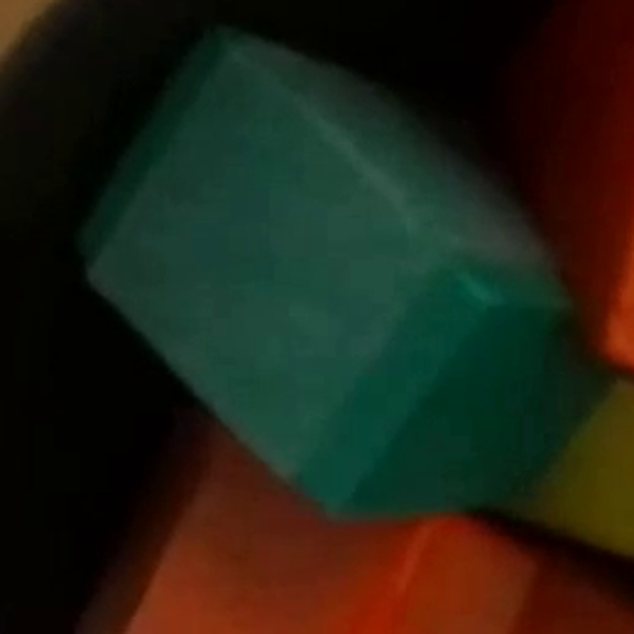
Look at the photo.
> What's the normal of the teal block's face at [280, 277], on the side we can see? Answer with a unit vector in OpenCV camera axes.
x=-0.52, y=-0.05, z=-0.85
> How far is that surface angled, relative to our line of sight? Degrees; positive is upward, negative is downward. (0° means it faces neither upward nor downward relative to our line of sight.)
4
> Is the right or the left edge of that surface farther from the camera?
the left edge
